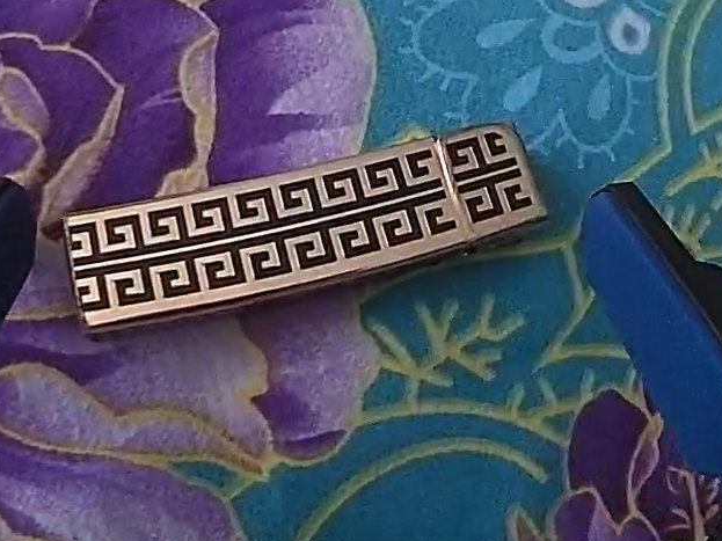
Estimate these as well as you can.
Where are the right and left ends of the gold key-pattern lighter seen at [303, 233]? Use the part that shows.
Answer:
[533, 167] and [68, 281]
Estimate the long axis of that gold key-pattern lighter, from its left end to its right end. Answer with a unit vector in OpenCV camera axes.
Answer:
x=0.95, y=-0.26, z=0.16
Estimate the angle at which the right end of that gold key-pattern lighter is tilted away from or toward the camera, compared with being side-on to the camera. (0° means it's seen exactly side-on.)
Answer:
6 degrees away
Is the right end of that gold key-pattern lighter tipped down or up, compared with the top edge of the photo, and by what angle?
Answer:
14 degrees up
